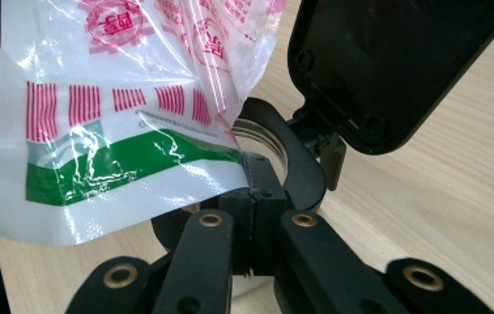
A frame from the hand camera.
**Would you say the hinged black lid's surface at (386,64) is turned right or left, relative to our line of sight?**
left

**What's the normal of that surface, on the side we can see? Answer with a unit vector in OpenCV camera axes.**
x=-0.91, y=0.18, z=-0.38

